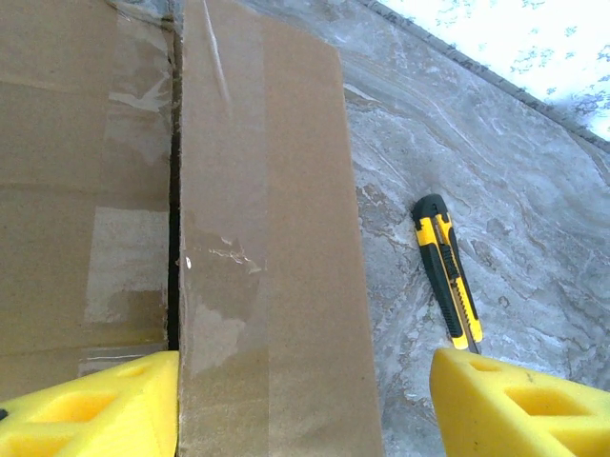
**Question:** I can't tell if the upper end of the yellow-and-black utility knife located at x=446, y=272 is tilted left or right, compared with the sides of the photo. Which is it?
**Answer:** Left

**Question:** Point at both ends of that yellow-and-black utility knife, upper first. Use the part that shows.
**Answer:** x=422, y=197 and x=472, y=354

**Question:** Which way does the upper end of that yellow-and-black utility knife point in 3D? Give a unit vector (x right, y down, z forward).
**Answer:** (-0.27, -0.96, 0.10)

